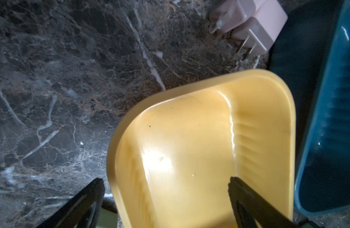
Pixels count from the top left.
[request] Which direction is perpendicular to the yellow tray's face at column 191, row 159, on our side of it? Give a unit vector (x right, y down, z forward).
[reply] (0.28, 0.20, -0.94)
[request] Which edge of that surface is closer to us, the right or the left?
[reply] left
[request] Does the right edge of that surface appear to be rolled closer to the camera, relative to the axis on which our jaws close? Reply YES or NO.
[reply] NO
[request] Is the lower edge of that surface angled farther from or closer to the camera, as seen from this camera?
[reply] farther
